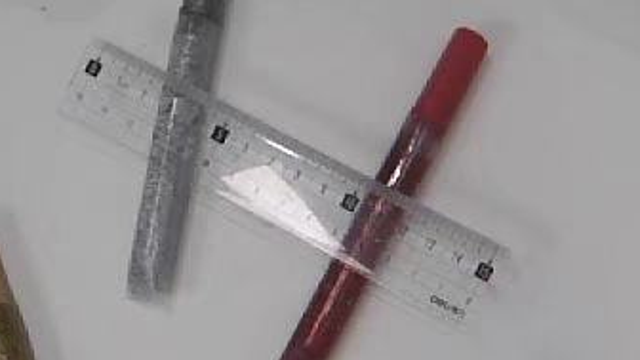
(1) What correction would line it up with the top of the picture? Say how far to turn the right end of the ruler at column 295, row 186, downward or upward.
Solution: turn it upward by 30 degrees
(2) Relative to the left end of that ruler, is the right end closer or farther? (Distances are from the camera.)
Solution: closer
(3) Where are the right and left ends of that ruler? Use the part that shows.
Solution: column 490, row 298 and column 79, row 61
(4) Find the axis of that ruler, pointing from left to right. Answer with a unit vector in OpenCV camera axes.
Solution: x=0.84, y=0.46, z=-0.28
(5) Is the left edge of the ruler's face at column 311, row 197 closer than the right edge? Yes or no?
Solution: no
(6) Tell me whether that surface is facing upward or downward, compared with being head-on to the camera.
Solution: upward
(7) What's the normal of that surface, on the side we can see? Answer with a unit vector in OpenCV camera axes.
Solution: x=-0.20, y=-0.22, z=-0.96
